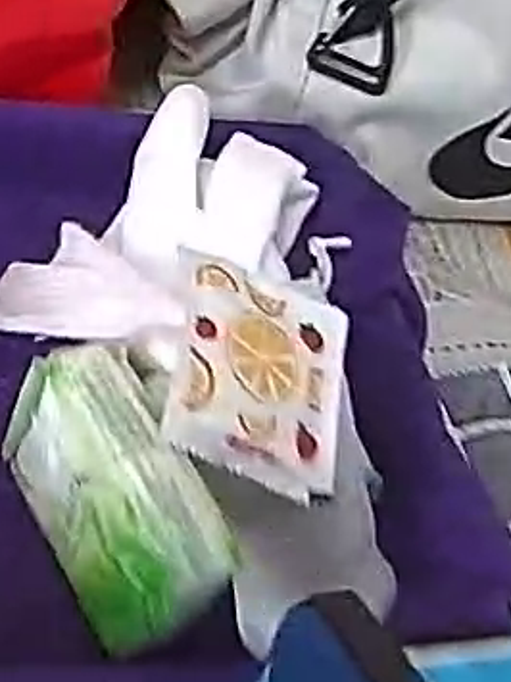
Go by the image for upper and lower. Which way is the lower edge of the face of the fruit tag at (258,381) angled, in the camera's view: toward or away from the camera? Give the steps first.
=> Normal (right, down, forward): x=0.70, y=-0.31, z=-0.64
Result: Toward.
